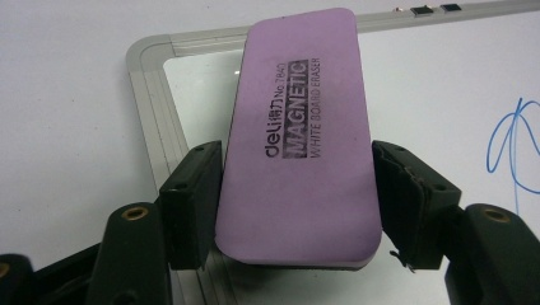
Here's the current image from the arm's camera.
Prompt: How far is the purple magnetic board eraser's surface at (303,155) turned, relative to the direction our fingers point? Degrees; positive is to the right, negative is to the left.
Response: -6

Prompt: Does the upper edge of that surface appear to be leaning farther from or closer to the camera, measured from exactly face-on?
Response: Farther

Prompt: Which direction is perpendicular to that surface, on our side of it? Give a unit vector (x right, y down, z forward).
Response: [-0.08, -0.41, -0.91]

